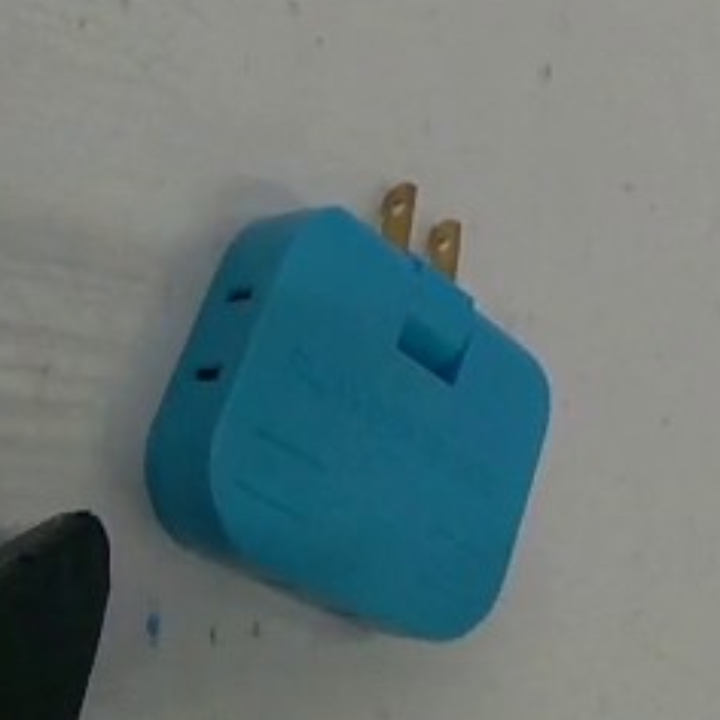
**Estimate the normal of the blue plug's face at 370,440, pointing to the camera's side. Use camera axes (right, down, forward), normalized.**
[0.66, -0.05, -0.75]

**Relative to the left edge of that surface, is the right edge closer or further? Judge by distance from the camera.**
further

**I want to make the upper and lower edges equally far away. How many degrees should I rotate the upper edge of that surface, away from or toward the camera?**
0°

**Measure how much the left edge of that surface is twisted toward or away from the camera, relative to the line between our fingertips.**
toward the camera by 48°

